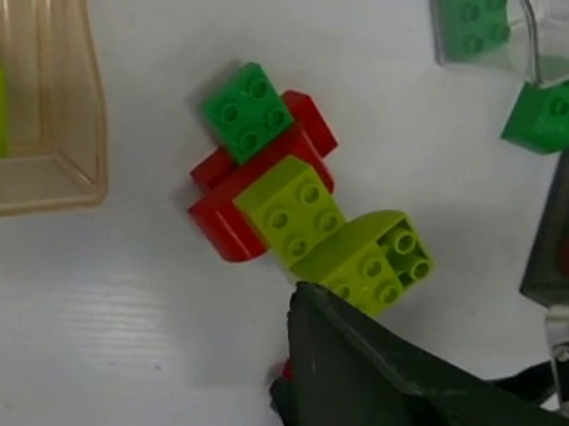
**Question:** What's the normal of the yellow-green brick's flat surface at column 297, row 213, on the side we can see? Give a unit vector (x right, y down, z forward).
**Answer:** x=0.43, y=0.28, z=-0.86

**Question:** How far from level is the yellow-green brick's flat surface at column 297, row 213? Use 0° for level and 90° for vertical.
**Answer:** 5 deg.

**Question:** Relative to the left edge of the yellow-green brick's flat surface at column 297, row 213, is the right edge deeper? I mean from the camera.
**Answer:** Yes.

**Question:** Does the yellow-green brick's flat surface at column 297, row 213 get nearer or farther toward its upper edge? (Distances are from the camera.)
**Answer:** Nearer.

